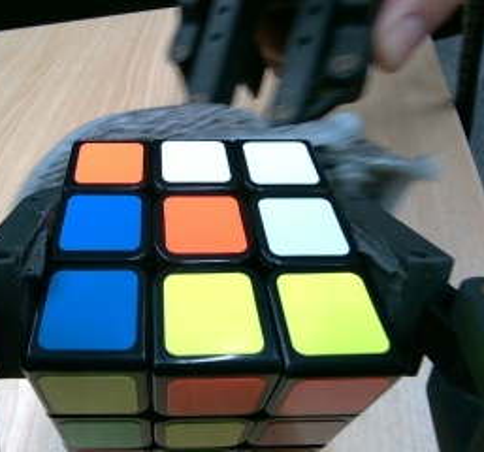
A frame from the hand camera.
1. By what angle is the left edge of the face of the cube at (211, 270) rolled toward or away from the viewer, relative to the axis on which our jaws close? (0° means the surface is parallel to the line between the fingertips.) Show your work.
Normal (right, down, forward): (0.16, -0.60, -0.78)
Line between the fingertips: (0.98, 0.00, 0.19)
Result: 0°.
